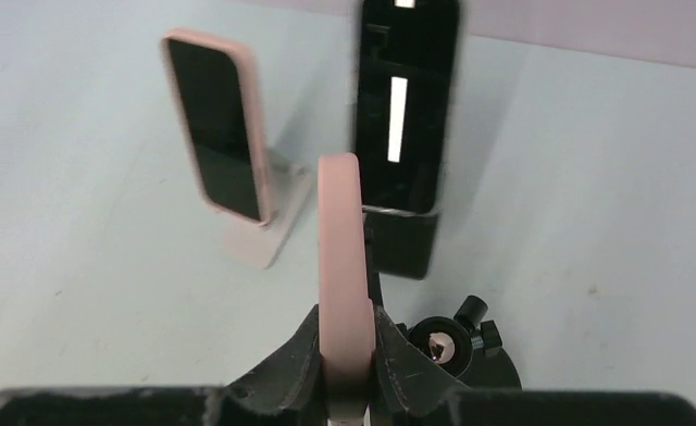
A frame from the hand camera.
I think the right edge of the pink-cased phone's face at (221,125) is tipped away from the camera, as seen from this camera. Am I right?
No
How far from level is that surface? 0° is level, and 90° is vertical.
61 degrees
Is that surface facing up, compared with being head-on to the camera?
No
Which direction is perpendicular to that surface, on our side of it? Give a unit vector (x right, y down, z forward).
(-0.48, 0.54, -0.69)
